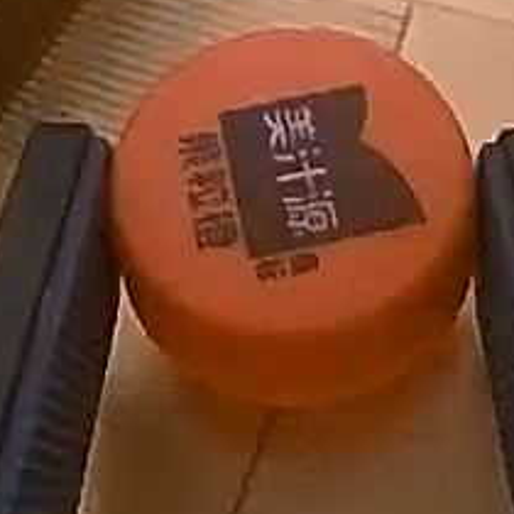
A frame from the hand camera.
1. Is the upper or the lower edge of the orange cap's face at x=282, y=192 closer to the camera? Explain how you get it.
Normal (right, down, forward): [-0.10, -0.37, -0.93]
Result: The lower edge
